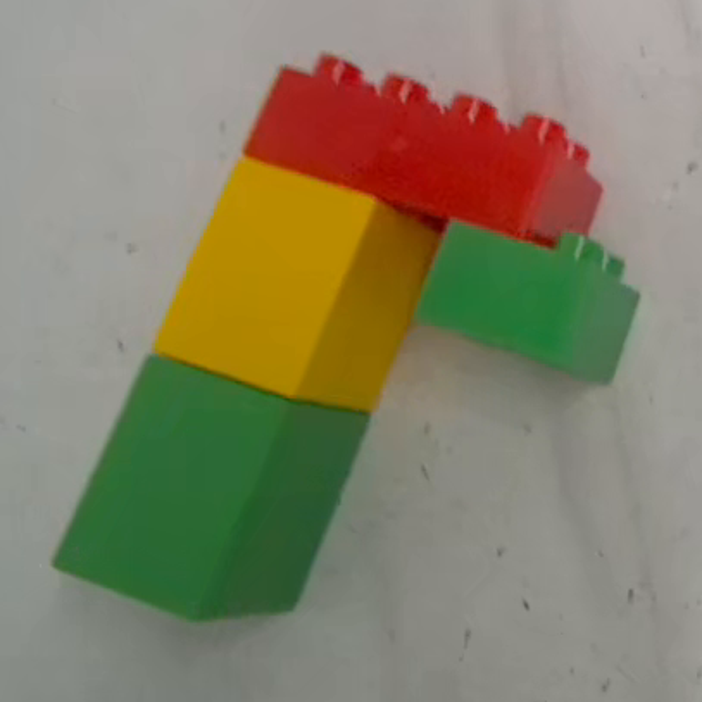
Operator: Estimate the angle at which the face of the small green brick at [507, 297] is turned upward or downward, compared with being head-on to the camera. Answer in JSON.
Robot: {"direction": "down", "degrees": 1}
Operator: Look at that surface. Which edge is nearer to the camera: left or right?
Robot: the right edge
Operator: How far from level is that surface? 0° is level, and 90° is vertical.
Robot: 11 degrees
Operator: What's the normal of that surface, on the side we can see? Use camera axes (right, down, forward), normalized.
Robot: (-0.45, 0.04, -0.89)
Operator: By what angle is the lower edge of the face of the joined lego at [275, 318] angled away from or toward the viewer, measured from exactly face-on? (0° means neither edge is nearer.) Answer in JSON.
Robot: {"direction": "toward", "degrees": 11}
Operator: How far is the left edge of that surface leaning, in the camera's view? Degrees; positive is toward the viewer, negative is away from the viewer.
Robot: -29
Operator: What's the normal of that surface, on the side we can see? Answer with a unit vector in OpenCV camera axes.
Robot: (-0.44, -0.13, -0.89)
